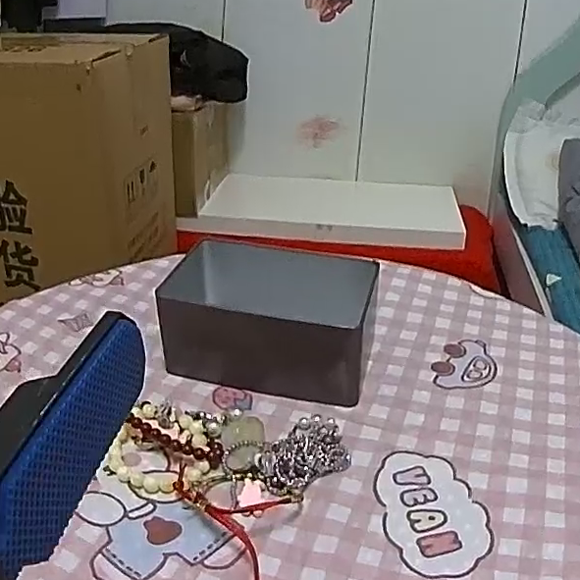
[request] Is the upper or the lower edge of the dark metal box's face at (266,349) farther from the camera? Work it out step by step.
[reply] Normal (right, down, forward): x=-0.25, y=0.49, z=-0.83
Result: lower
